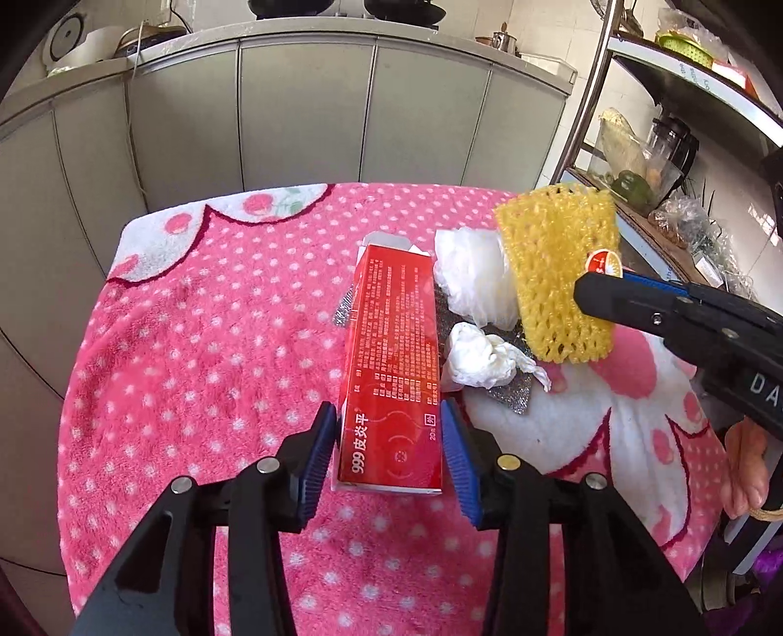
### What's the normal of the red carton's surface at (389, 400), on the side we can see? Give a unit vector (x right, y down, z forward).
(0.23, -0.62, -0.75)

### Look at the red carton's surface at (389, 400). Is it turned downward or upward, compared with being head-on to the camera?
up

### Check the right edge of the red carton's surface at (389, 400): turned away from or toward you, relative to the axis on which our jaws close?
away

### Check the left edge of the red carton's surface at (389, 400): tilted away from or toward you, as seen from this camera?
toward

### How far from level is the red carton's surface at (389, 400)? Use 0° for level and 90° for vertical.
5°

